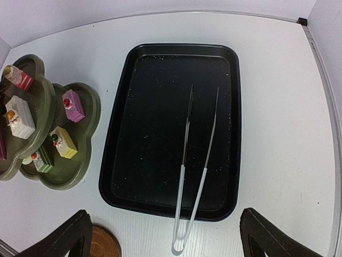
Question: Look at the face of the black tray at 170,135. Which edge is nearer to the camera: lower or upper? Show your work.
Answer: Normal (right, down, forward): (-0.12, -0.29, -0.95)
Result: The lower edge

